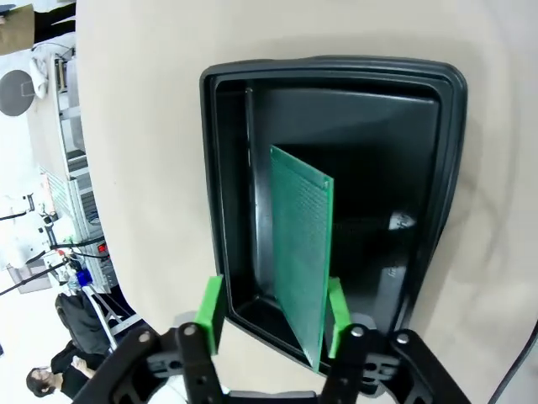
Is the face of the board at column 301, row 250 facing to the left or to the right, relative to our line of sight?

Left

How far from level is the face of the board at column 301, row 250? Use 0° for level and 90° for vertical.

33 degrees

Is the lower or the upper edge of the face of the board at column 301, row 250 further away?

Lower

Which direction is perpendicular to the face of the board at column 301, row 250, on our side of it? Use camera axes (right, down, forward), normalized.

x=-0.95, y=0.14, z=-0.29

